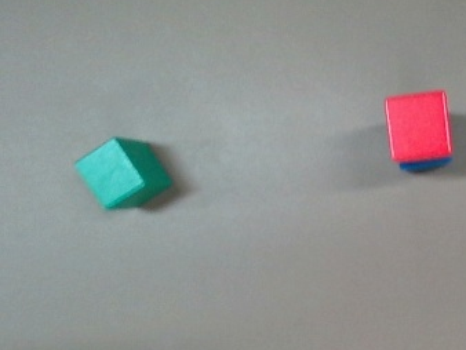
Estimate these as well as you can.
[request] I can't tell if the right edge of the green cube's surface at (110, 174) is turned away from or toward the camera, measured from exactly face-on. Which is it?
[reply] toward
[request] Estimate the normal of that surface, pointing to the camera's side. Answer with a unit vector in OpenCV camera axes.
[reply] x=-0.42, y=-0.01, z=-0.91
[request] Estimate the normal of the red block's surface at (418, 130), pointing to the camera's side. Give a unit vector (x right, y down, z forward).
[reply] x=-0.44, y=0.07, z=-0.89
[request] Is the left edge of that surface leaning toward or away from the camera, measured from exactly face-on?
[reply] away
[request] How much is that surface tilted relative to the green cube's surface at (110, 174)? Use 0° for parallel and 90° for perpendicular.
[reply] 4 degrees
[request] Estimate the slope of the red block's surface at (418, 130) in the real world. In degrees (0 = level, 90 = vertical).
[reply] 5 degrees
